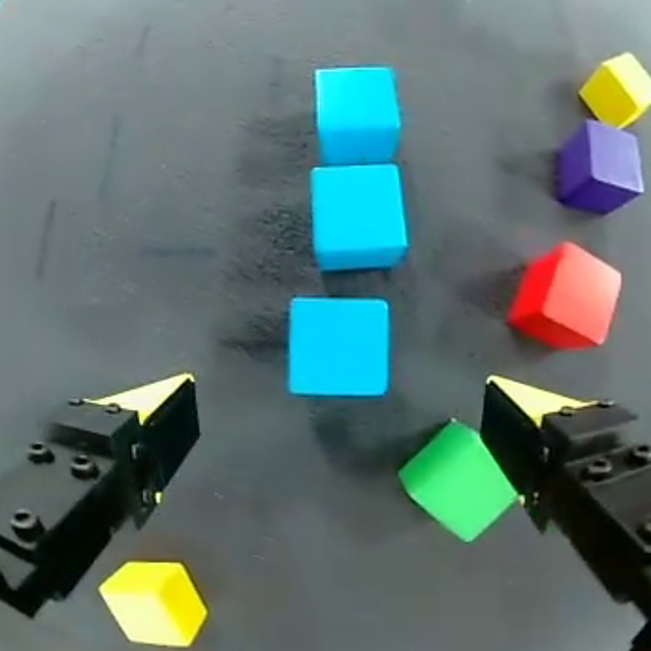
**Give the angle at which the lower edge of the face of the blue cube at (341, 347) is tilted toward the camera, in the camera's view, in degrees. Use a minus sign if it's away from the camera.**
3

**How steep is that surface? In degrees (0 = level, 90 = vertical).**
2°

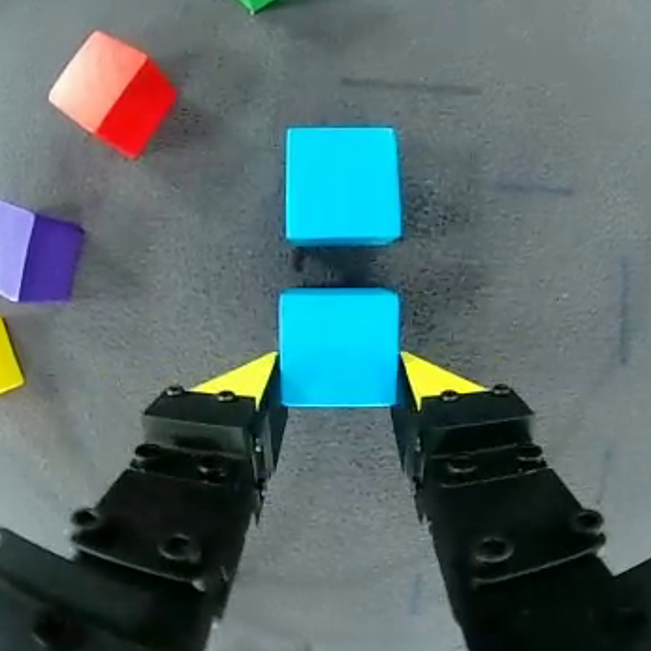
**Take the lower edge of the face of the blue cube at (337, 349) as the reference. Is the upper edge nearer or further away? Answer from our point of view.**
nearer

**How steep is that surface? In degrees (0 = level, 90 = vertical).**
3°

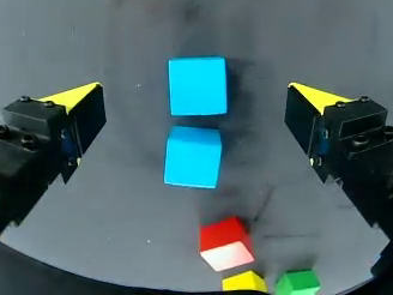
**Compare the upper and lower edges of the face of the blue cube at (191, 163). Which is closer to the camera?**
upper

